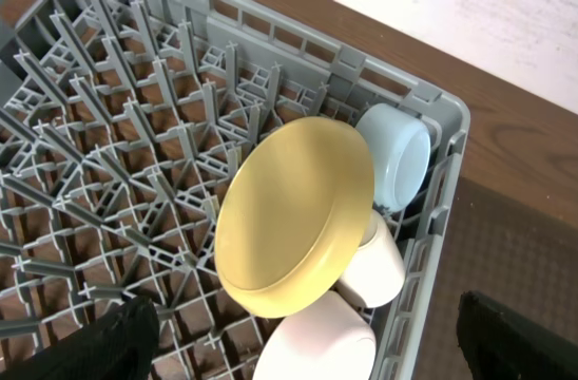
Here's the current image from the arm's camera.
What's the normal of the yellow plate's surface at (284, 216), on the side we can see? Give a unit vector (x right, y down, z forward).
(-0.71, -0.40, -0.58)
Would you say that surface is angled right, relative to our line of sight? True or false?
false
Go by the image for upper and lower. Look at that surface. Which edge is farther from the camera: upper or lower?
the upper edge
